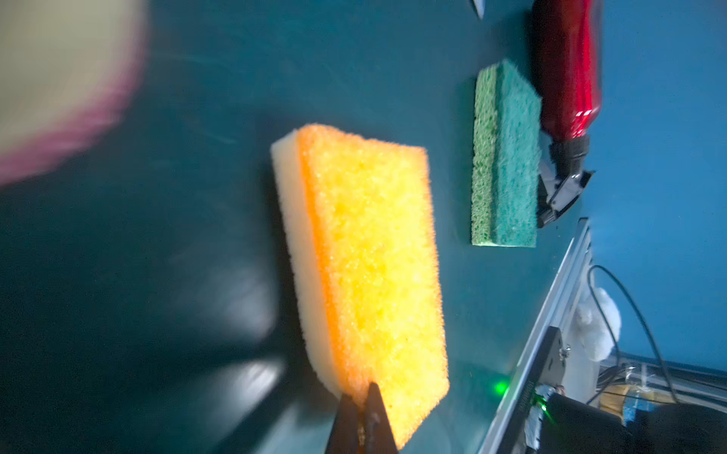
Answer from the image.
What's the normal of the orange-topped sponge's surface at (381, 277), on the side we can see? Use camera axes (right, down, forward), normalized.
[0.64, -0.11, -0.76]
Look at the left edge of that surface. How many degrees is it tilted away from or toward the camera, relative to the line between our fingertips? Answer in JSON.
{"direction": "toward", "degrees": 38}
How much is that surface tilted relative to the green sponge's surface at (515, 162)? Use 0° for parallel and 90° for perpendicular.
5 deg
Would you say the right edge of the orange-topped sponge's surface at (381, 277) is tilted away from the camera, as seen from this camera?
yes
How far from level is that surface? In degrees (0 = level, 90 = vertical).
4 deg
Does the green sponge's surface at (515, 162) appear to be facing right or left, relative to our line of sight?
right
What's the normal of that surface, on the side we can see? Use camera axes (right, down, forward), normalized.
[0.62, -0.03, -0.79]
